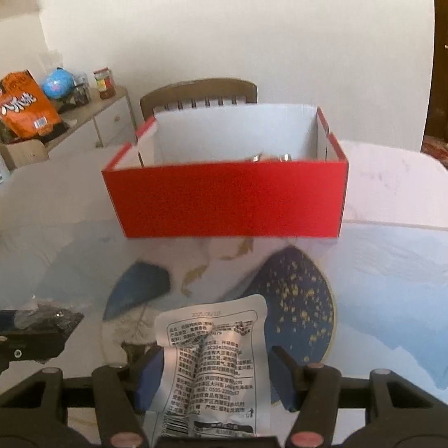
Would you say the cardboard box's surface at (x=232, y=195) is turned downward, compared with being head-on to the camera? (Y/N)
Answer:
Y
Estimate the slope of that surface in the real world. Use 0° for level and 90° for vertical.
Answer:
87°
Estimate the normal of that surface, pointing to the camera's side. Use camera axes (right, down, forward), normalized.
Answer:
x=-0.11, y=0.66, z=-0.75
